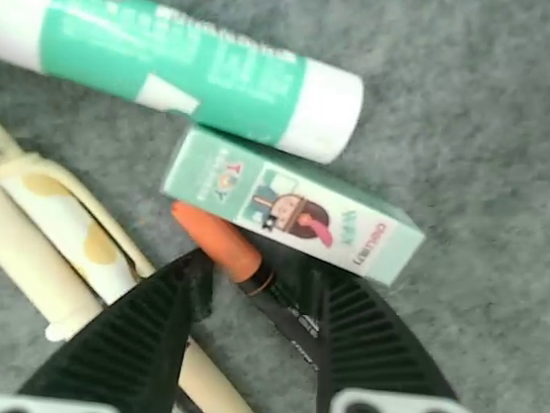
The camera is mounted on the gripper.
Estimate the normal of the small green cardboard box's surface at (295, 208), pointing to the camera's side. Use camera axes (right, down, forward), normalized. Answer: (0.11, 0.45, -0.89)
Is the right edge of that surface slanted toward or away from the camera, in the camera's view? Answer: Away.
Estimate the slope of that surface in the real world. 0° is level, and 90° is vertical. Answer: 2°.
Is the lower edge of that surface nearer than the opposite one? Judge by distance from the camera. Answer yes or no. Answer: No.
